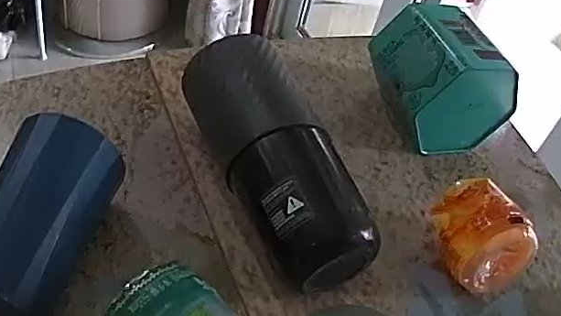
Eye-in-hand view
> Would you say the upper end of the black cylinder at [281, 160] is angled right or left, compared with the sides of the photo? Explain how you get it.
Ends: upper [213, 42]; lower [346, 280]
Result: Left
